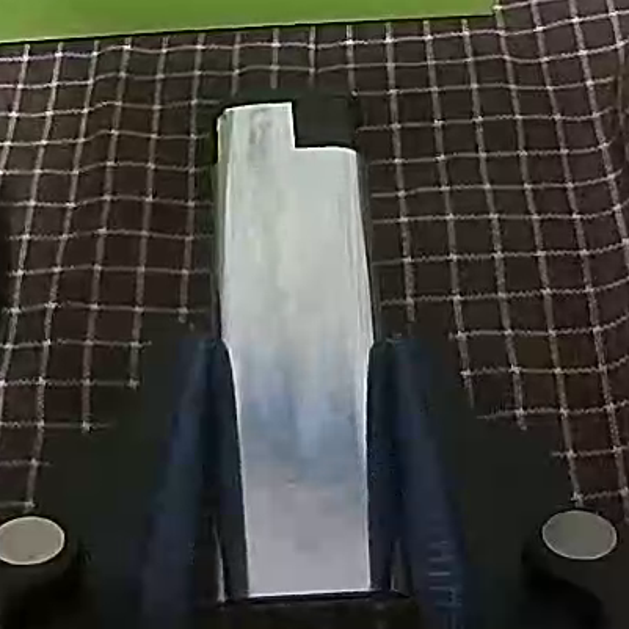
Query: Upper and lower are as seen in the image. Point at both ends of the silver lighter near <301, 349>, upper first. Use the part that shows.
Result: <289, 101> and <313, 595>
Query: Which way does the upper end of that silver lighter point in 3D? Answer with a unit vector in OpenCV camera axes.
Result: [-0.05, -0.90, 0.43]
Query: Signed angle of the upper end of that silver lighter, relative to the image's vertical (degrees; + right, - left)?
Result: -3
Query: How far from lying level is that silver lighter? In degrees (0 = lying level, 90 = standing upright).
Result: 2°
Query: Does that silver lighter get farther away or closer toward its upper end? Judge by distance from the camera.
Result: farther away
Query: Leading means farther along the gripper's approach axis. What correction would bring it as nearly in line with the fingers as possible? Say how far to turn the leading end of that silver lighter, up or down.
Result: turn it 37° down
